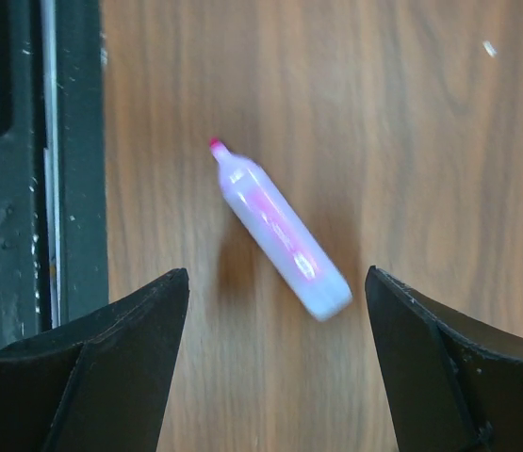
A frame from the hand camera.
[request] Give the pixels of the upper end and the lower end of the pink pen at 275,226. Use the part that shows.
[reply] 211,140 and 338,311
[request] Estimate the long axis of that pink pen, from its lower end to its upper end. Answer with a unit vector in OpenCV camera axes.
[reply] (-0.60, -0.80, -0.01)
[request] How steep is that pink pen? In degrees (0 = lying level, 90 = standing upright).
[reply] 0°
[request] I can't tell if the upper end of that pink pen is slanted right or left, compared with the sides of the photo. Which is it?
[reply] Left
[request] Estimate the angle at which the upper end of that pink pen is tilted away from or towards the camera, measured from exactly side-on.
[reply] 2° towards
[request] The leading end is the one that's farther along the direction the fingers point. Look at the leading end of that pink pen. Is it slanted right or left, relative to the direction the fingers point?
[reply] Left
